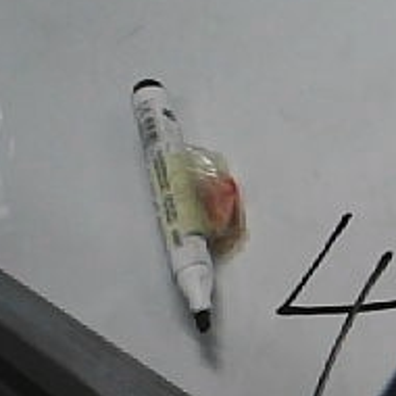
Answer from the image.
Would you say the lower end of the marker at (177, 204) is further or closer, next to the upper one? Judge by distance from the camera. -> Closer.
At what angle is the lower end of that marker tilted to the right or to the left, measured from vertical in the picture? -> 14° to the right.
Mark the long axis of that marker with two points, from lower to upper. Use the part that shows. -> (207, 331) and (146, 79)
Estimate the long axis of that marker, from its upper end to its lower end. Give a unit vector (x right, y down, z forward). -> x=0.20, y=0.77, z=-0.61
